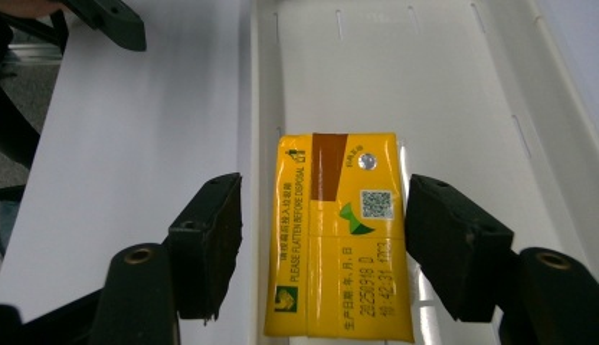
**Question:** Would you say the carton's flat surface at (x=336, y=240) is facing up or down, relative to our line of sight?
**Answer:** Up

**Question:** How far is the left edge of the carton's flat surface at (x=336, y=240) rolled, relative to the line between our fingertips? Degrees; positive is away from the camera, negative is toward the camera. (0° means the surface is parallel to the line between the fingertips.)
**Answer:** 3

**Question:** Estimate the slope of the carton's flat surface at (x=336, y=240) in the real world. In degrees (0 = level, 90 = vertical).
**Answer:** 1°

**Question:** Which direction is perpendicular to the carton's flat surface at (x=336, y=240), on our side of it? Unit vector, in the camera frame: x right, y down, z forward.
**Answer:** (-0.02, -0.41, -0.91)

